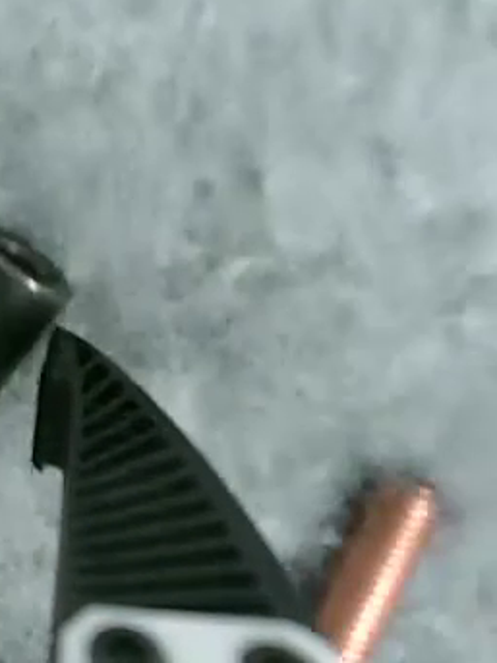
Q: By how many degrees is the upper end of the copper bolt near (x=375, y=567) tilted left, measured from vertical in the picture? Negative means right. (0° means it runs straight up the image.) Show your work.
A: Ends: upper (x=415, y=478); lower (x=332, y=656)
Result: -25
